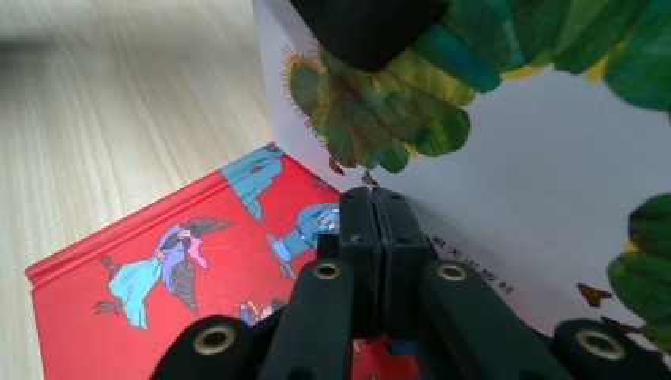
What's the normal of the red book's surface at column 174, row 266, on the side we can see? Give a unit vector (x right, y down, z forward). x=-0.05, y=-0.54, z=-0.84
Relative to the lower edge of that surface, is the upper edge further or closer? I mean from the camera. further
